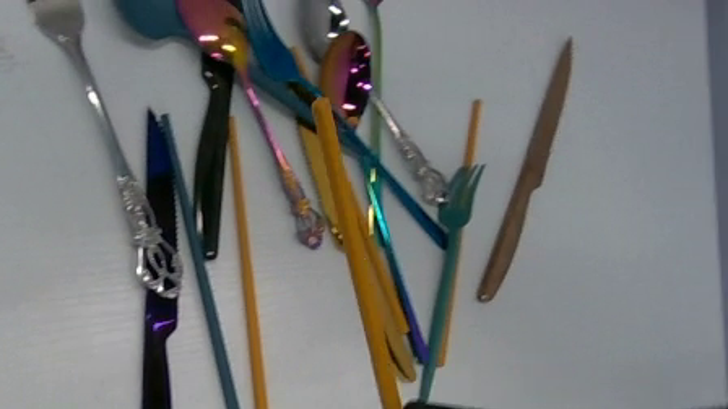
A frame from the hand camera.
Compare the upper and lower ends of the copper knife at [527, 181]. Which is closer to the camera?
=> The lower end
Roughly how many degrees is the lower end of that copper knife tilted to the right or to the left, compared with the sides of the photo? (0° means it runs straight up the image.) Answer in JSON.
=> {"direction": "left", "degrees": 19}
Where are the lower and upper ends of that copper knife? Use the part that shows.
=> [486, 303] and [576, 38]
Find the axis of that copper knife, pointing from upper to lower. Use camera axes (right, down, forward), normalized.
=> [-0.29, 0.83, -0.48]
